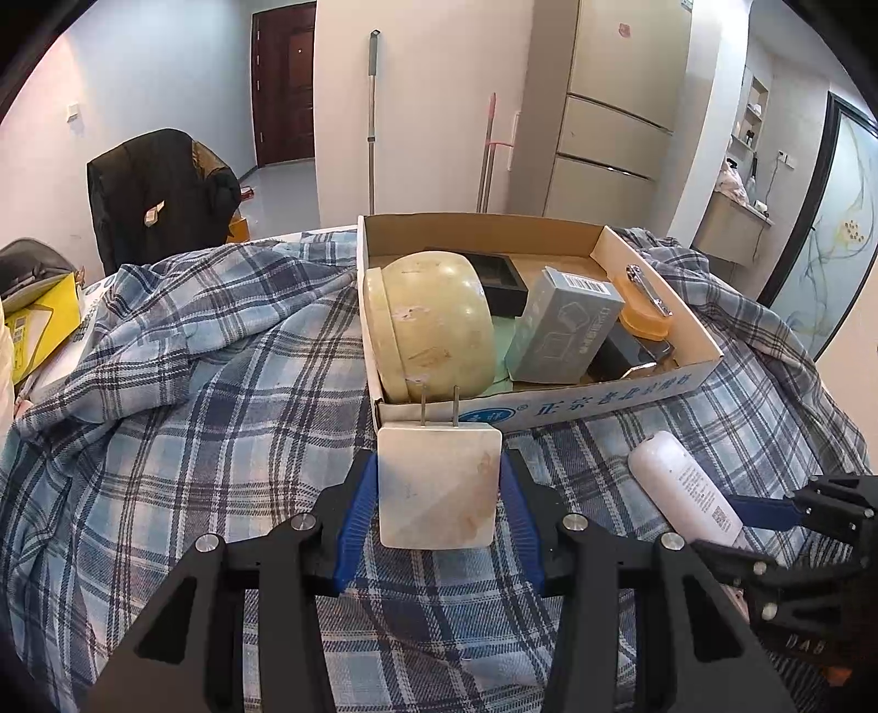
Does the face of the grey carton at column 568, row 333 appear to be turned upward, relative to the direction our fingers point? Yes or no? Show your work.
Normal (right, down, forward): [0.11, 0.65, -0.75]
Fingers: [-0.01, -0.22, 0.97]
Result: no

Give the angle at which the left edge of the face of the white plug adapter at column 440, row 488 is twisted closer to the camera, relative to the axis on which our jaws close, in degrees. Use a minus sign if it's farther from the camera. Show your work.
Normal (right, down, forward): [0.05, -0.13, -0.99]
Line between the fingertips: [1.00, 0.01, 0.01]
Result: 2

